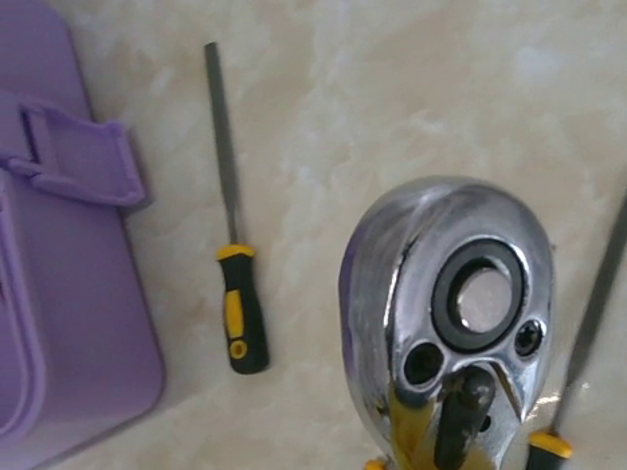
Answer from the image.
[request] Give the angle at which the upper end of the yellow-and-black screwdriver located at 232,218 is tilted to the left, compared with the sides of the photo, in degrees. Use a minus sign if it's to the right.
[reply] 7
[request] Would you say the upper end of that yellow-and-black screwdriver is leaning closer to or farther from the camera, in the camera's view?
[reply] Farther from the camera.
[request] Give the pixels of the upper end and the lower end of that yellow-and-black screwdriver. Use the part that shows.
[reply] 212,43 and 251,373
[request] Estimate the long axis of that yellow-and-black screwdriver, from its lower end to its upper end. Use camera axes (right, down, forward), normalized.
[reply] (-0.13, -0.88, 0.45)
